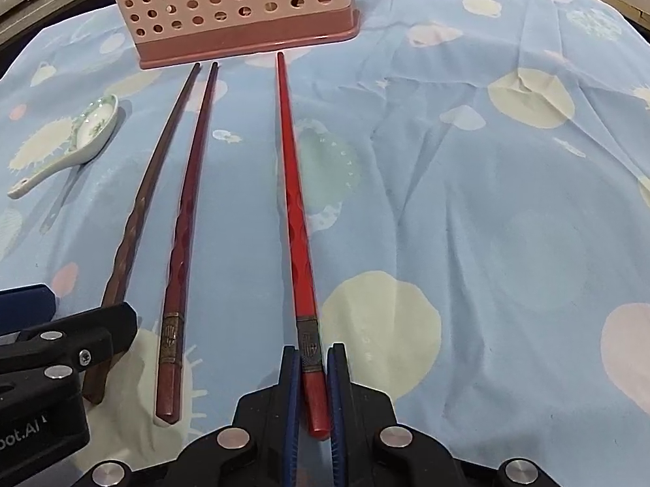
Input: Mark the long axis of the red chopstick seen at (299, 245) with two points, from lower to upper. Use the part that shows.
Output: (320, 439) and (280, 52)
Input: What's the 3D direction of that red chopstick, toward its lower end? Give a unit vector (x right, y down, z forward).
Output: [0.12, 0.77, -0.63]
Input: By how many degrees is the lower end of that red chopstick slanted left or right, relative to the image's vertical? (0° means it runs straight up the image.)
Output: 6° right
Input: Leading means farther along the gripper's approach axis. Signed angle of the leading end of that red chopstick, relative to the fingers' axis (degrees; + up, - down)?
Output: 38
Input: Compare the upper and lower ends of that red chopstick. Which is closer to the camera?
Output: lower
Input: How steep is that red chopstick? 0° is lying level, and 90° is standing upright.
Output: 2°
